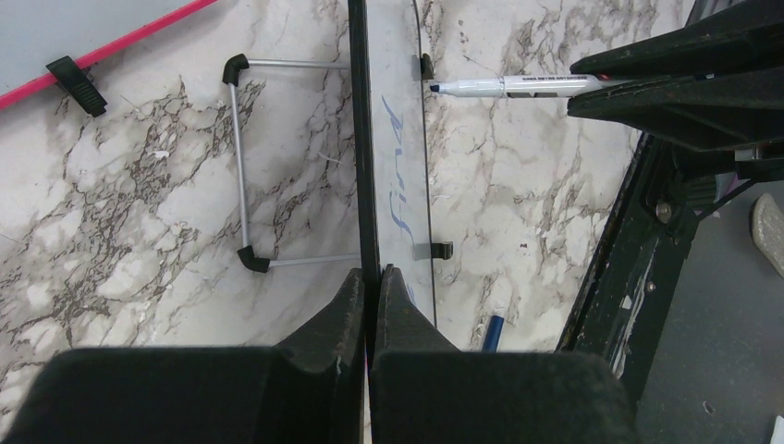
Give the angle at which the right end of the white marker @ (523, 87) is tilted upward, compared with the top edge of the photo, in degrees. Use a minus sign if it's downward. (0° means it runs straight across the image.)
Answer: 1
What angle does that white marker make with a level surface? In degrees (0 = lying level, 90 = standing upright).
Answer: 25°
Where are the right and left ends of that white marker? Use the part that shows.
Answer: (628, 84) and (430, 89)
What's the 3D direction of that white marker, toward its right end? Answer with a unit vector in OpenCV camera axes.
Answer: (1.00, -0.03, 0.00)
